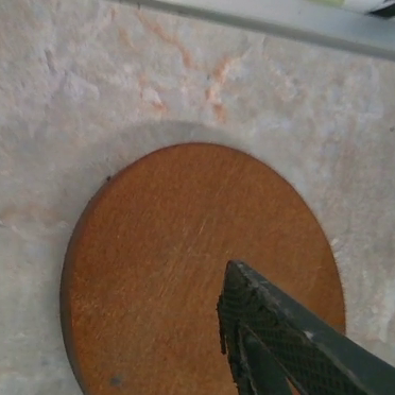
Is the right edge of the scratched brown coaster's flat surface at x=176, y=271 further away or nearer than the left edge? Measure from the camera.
Further away.
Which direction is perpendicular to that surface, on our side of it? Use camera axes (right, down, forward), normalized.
x=0.55, y=-0.16, z=-0.82
